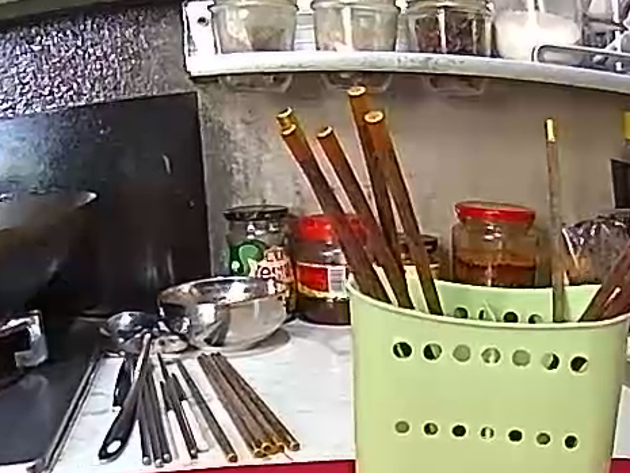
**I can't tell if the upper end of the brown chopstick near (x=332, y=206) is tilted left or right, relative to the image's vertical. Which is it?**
left

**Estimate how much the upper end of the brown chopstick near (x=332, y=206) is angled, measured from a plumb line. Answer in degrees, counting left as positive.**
23

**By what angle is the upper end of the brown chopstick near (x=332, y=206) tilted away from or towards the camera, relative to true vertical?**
29 degrees towards

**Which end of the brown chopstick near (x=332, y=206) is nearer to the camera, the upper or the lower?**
upper

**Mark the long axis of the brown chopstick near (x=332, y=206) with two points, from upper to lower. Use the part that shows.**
(x=279, y=111) and (x=381, y=302)

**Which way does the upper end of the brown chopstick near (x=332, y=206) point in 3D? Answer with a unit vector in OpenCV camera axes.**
(-0.38, -0.73, -0.57)

